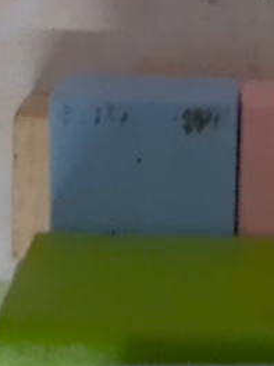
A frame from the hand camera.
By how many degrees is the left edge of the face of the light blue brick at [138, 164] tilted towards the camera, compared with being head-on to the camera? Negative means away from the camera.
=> -5
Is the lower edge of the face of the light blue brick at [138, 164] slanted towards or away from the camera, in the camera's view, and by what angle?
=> 17 degrees away
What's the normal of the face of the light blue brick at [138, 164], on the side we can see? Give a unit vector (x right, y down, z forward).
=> x=-0.08, y=0.31, z=-0.95
